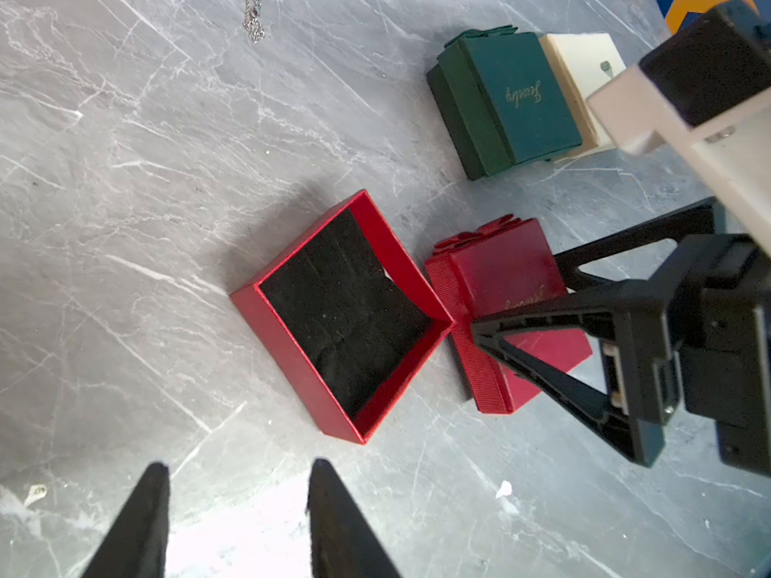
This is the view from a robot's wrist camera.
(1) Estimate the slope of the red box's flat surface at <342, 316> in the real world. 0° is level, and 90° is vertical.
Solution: 6 deg
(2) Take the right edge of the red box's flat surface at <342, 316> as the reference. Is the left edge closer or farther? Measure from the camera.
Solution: Closer
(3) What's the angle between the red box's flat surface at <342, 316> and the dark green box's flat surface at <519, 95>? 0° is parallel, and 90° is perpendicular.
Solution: 6 deg
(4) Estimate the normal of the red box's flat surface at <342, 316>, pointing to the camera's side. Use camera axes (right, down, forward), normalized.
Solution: (0.60, -0.09, -0.80)
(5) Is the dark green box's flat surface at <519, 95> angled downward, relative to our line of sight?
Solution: No
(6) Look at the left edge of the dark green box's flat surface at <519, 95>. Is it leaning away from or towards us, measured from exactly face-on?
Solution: Towards
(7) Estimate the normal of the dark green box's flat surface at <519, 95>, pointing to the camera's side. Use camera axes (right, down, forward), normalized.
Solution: (0.64, -0.18, -0.75)
